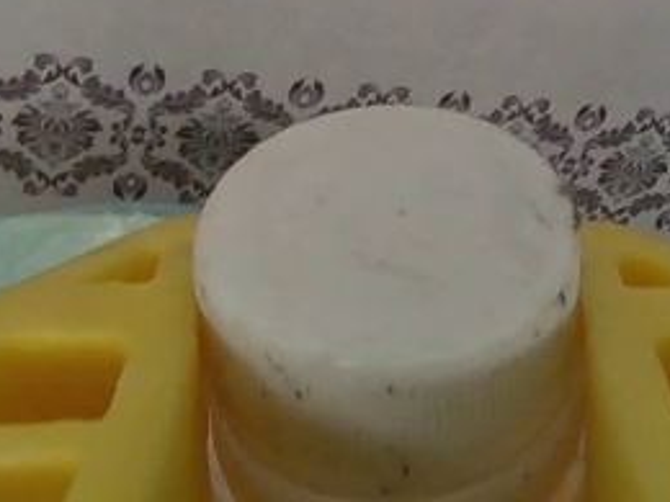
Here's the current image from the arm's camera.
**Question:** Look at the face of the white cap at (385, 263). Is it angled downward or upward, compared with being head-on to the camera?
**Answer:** up

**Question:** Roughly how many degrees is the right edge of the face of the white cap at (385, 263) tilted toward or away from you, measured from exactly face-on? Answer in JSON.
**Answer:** {"direction": "toward", "degrees": 2}

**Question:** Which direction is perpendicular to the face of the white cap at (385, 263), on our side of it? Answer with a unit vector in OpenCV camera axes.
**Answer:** [-0.05, -0.66, -0.75]

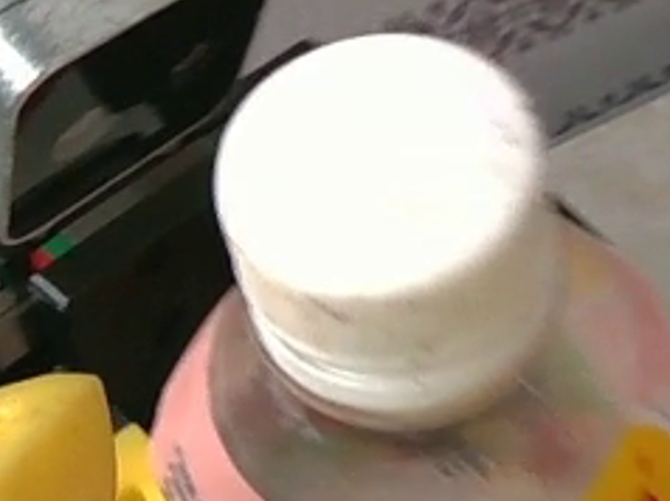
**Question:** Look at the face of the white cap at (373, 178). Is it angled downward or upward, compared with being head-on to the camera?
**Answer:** up

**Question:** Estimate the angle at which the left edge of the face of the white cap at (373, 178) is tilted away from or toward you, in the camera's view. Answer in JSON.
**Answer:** {"direction": "away", "degrees": 7}

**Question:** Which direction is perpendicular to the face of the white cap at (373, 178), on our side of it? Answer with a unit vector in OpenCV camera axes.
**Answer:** [-0.13, -0.43, -0.89]

